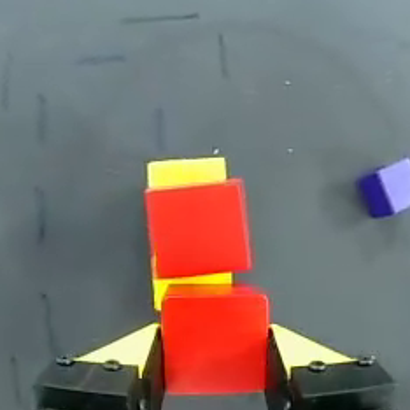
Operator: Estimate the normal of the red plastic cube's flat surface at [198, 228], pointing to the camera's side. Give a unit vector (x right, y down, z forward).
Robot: x=0.07, y=-0.09, z=-0.99
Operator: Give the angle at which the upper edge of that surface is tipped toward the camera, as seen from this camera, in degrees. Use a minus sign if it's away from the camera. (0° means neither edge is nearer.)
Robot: -2
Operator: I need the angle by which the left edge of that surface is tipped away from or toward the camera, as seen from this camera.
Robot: 3 deg toward.
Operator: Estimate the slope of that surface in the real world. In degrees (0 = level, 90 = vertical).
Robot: 1 deg.
